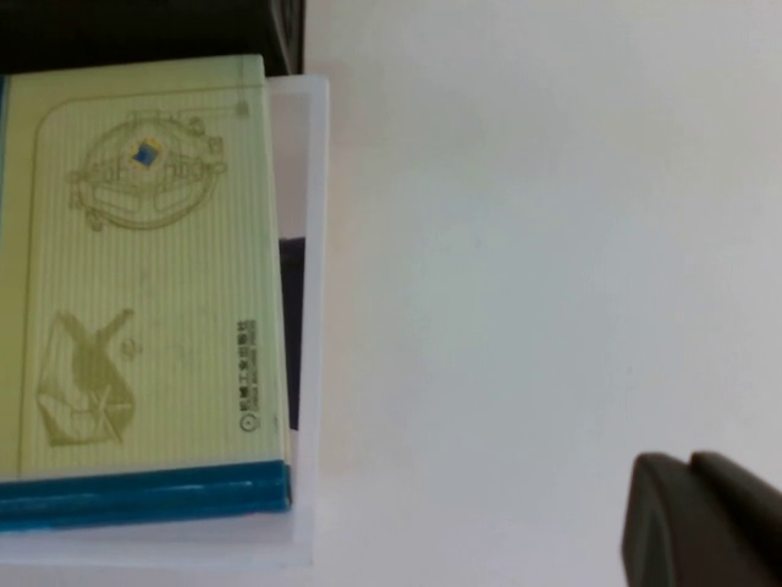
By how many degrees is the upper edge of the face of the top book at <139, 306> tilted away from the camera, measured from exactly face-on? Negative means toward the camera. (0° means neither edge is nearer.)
17
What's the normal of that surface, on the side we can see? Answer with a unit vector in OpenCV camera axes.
(-0.02, -0.30, -0.95)
